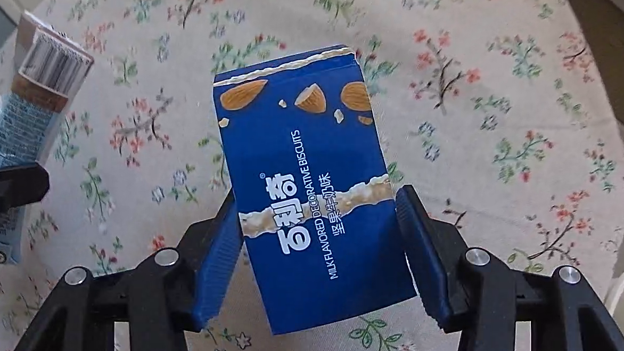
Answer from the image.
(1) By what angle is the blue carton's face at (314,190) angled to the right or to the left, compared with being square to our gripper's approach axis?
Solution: 3 degrees right.
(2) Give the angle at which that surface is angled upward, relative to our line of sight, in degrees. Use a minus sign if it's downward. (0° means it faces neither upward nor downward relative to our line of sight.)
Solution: 0
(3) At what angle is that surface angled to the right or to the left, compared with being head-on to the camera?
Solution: 2 degrees right.
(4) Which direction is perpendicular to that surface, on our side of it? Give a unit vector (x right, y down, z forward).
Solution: [0.02, -0.05, -1.00]
